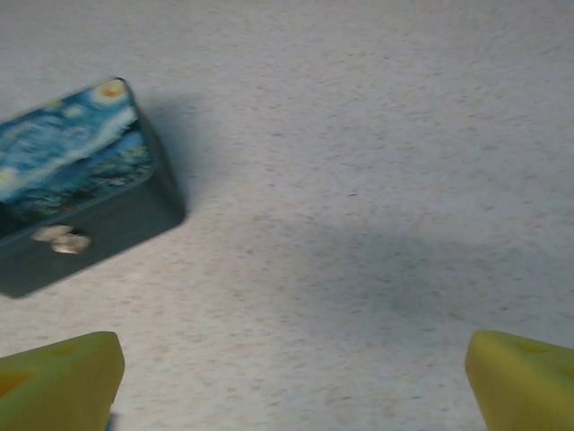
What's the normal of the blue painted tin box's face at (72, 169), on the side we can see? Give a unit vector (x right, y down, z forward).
x=-0.12, y=-0.48, z=-0.87

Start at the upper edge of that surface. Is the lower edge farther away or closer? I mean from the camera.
Closer

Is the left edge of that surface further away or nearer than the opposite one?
Further away

